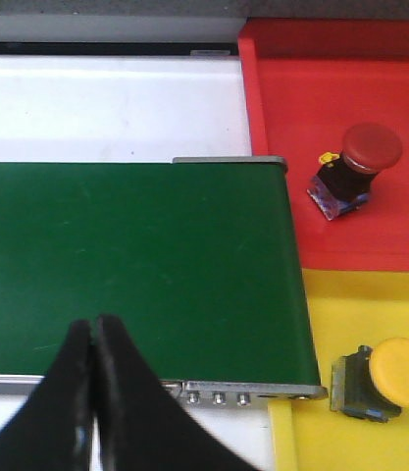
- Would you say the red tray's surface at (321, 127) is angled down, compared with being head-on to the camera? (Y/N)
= N
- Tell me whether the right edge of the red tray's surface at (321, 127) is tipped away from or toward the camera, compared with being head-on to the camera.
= away from the camera
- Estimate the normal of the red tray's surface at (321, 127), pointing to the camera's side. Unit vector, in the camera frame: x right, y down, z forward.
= (0.15, -0.44, -0.89)
